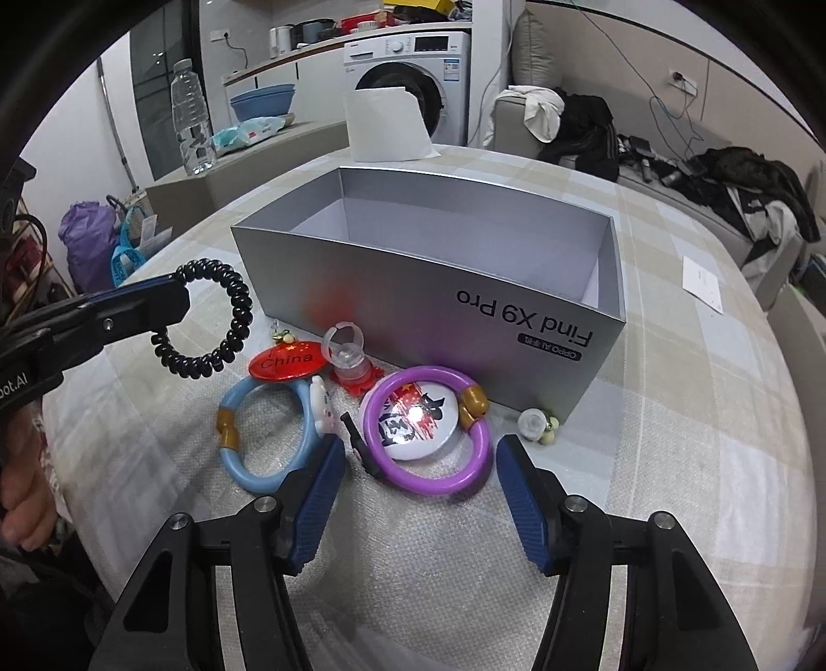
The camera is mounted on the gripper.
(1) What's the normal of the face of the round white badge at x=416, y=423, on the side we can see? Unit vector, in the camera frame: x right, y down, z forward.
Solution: x=-0.07, y=-0.63, z=-0.78
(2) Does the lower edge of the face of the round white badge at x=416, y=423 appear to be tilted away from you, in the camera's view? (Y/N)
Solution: N
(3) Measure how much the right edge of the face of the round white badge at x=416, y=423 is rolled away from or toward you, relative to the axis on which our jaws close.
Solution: Toward by 3 degrees.
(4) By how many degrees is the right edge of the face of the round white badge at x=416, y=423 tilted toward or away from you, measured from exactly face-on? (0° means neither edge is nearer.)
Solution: Toward by 4 degrees.
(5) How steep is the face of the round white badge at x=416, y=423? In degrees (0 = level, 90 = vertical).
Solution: 6 degrees.
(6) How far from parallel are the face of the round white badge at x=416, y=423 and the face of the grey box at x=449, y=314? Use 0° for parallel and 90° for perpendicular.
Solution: 83 degrees.
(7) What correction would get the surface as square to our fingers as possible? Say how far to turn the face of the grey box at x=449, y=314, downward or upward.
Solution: Turn it up by 34 degrees.
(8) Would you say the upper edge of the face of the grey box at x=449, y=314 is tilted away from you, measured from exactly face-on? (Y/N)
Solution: N
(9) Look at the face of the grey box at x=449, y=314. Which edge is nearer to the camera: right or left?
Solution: Right.
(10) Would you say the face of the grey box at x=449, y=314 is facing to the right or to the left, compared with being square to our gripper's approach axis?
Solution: Left.
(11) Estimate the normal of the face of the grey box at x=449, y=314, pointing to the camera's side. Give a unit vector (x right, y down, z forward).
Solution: x=-0.45, y=0.64, z=-0.62
